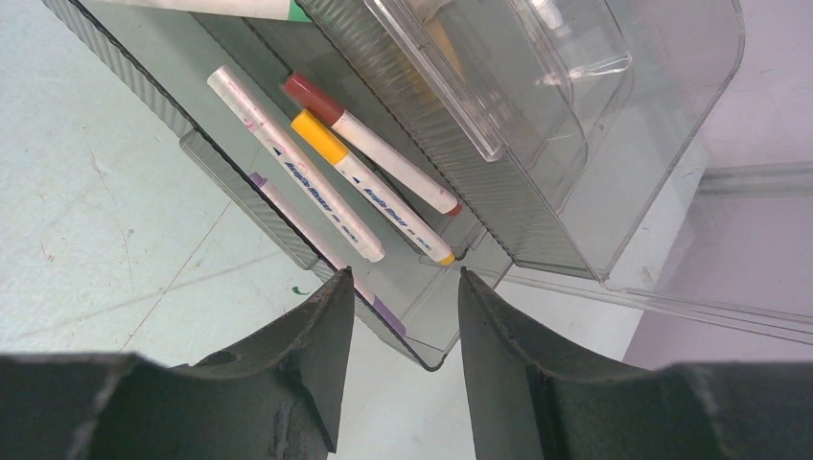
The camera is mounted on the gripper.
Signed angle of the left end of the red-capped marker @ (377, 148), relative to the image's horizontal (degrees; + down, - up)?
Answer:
-38
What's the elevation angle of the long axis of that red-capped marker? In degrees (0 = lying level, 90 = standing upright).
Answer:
0 deg.
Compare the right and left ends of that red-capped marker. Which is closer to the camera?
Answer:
Left.
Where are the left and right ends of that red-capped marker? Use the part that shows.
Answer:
(288, 78) and (458, 213)
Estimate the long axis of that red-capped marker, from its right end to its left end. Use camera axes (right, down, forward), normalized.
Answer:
(-0.73, -0.52, -0.45)
